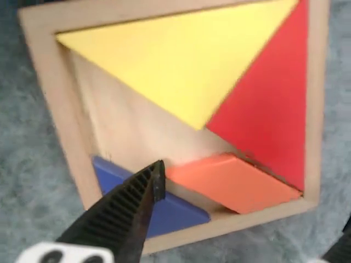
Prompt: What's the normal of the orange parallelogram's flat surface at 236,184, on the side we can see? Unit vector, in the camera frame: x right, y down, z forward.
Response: (0.14, 0.35, -0.93)

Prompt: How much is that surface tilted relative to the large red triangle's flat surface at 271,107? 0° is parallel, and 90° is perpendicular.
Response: 3 deg

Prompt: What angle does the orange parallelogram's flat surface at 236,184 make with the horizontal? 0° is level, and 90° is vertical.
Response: 2 deg

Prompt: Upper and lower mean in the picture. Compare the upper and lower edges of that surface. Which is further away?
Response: Lower

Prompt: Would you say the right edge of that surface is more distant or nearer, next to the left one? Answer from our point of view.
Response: More distant

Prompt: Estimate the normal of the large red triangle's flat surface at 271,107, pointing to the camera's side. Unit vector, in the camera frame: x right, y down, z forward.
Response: (0.16, 0.31, -0.94)

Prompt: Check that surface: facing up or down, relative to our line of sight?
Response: Down

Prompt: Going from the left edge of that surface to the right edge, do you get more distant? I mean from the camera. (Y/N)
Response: Y

